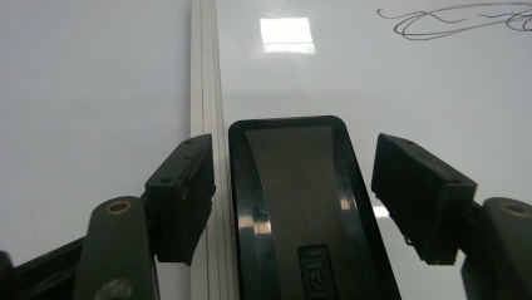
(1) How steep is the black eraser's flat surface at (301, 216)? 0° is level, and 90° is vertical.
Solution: 1°
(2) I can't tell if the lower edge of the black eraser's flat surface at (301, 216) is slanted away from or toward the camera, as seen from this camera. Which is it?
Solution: toward
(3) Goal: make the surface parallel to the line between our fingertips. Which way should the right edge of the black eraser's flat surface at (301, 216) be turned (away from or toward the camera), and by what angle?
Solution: turn it toward the camera by 3°
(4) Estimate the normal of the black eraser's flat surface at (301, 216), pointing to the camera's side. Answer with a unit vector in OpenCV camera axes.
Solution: (0.06, -0.50, -0.86)
